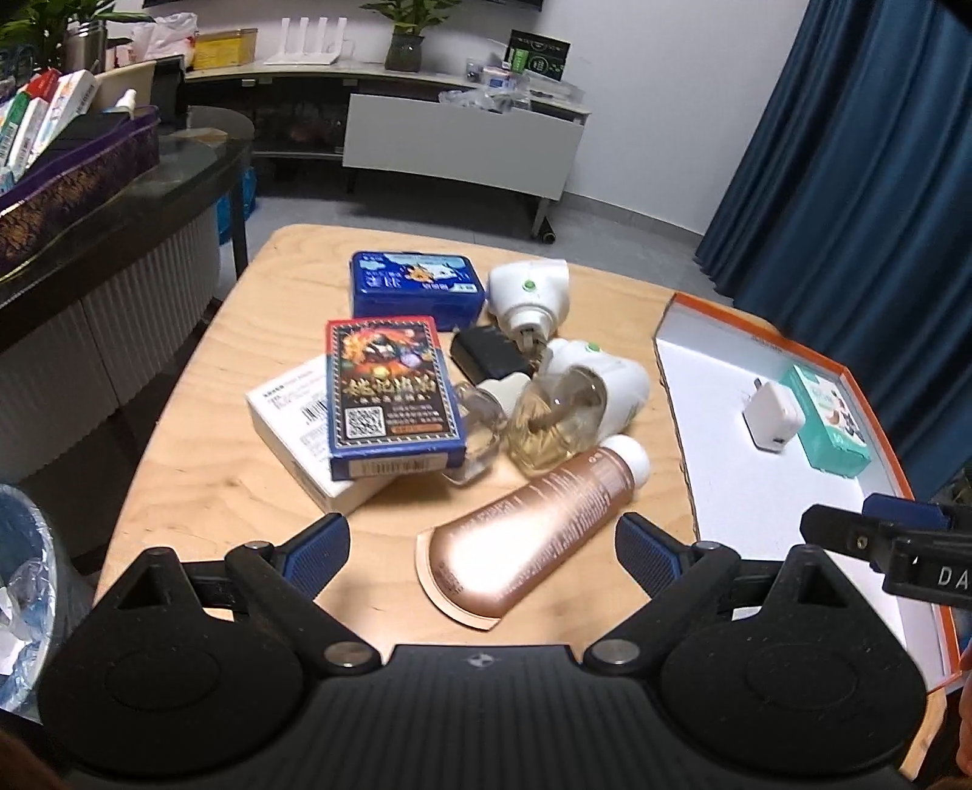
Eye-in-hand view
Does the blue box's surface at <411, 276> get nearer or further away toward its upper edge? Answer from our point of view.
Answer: Further away.
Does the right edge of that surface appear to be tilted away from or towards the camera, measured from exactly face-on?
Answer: Away.
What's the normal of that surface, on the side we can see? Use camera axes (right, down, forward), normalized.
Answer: [0.25, -0.67, -0.70]
